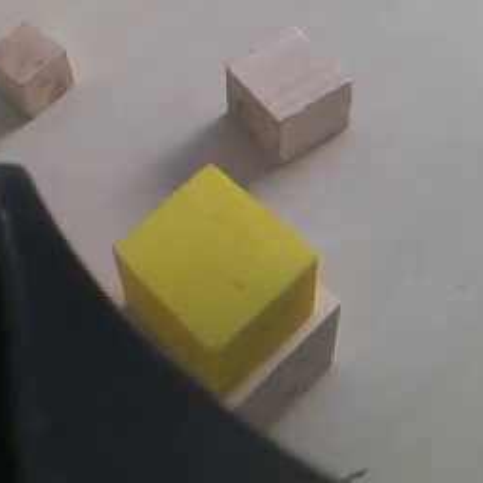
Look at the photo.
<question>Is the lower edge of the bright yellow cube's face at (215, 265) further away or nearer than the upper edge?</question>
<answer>Nearer.</answer>
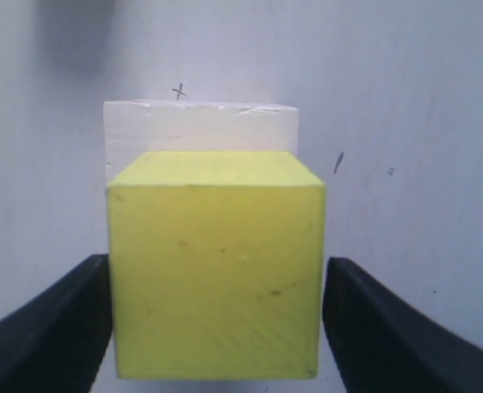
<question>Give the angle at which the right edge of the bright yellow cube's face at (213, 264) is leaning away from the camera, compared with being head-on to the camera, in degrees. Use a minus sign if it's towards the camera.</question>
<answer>1</answer>
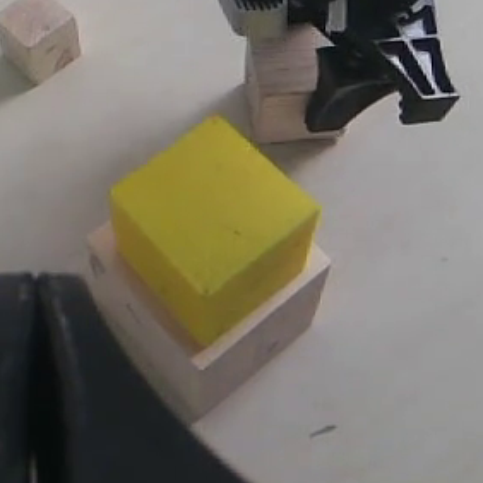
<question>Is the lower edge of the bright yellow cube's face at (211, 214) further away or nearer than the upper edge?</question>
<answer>Nearer.</answer>
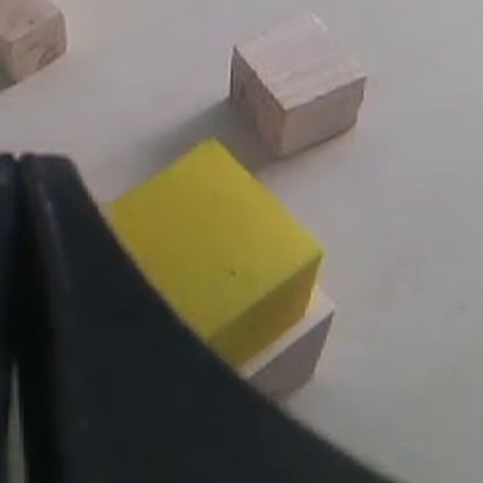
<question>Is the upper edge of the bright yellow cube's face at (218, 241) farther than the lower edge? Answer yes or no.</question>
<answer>Yes.</answer>
